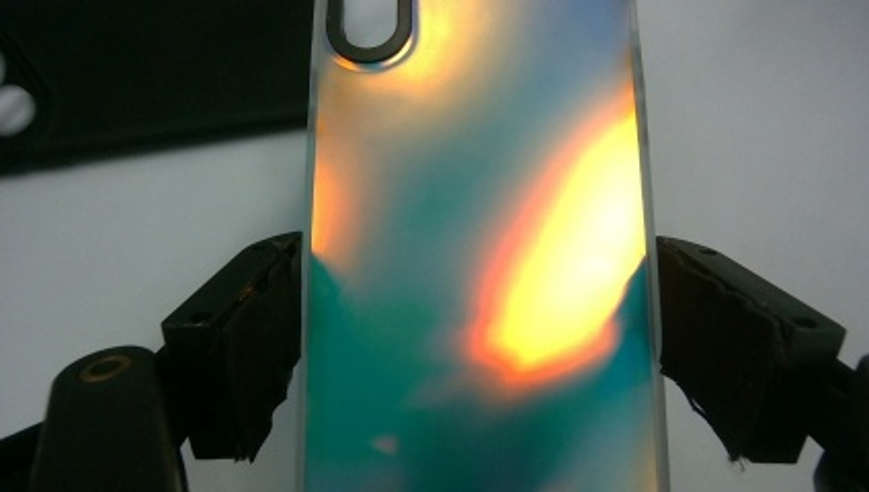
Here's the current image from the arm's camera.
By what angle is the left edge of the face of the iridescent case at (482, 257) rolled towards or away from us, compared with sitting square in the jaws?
0°
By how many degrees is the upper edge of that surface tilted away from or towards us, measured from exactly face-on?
Away from us by 7°
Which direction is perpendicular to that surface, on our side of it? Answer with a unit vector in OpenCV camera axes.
(0.00, -0.15, -0.99)
